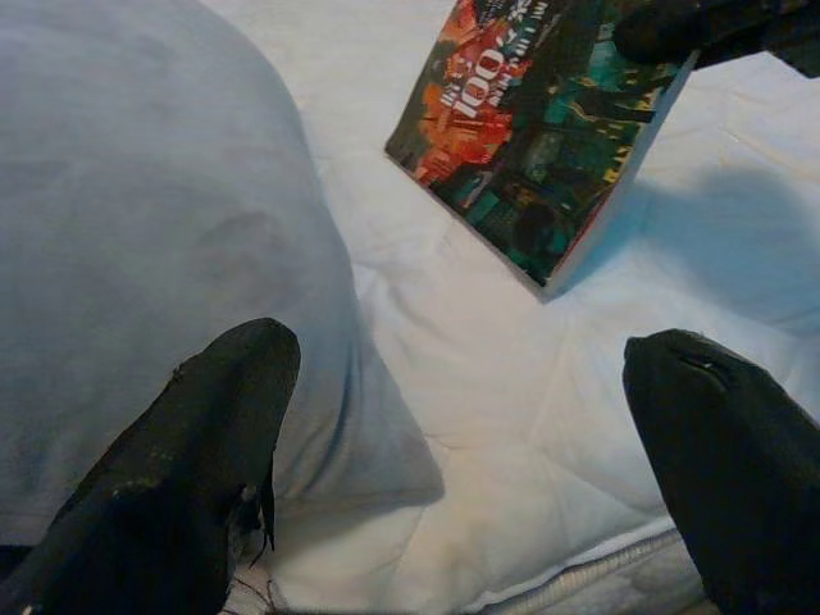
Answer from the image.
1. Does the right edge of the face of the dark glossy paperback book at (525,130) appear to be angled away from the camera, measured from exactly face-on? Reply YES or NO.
NO
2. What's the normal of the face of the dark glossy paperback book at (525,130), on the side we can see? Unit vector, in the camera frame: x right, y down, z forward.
(-0.82, -0.01, -0.57)
